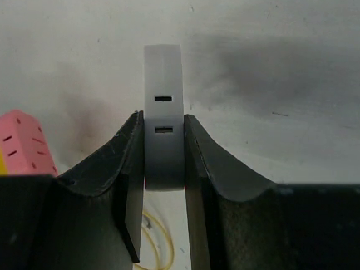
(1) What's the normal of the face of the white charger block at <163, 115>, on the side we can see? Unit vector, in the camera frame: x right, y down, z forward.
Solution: (0.01, -0.02, -1.00)
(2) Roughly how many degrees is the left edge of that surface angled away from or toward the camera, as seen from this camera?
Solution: away from the camera by 2 deg
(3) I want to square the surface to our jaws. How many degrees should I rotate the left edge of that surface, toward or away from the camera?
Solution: turn it toward the camera by 2 deg
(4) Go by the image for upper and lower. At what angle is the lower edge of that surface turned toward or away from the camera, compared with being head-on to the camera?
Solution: toward the camera by 5 deg
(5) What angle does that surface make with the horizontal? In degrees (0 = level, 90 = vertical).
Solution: 48 deg
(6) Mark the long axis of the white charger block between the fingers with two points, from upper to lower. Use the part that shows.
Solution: <161, 45> and <166, 190>
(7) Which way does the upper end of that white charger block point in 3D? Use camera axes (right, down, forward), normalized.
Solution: (-0.04, -1.00, 0.02)
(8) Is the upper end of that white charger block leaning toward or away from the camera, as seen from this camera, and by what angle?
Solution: away from the camera by 5 deg
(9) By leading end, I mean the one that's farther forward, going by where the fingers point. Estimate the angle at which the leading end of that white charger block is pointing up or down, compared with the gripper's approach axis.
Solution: up by 29 deg
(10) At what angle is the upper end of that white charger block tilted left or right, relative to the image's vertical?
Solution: left by 2 deg
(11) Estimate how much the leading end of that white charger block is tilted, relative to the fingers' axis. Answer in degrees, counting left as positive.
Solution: 2
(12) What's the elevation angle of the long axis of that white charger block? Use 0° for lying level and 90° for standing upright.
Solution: 22 deg
